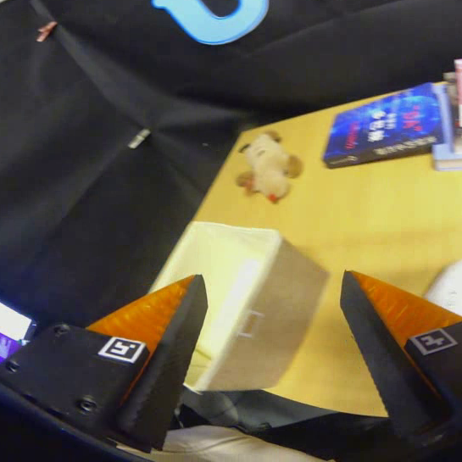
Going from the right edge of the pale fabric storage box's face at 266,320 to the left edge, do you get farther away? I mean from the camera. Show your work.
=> Normal (right, down, forward): (0.68, 0.10, -0.73)
Result: no
